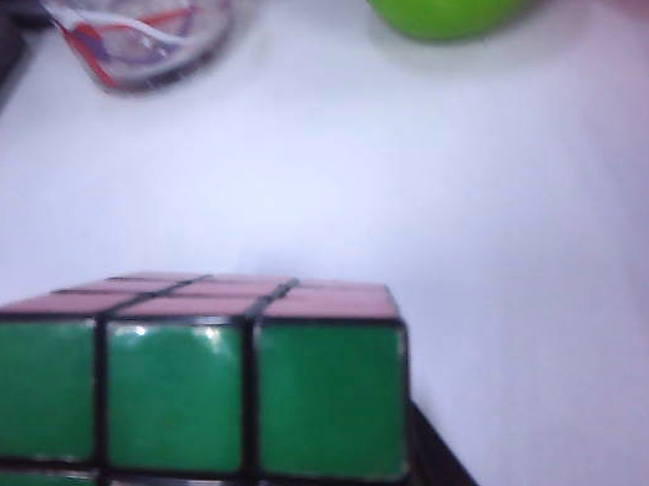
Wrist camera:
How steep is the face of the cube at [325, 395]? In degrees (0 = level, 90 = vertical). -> 40°
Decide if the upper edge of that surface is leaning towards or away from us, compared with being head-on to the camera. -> Towards
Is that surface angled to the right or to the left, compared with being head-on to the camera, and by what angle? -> 4° left
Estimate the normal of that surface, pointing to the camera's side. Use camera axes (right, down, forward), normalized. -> x=-0.06, y=0.07, z=-1.00
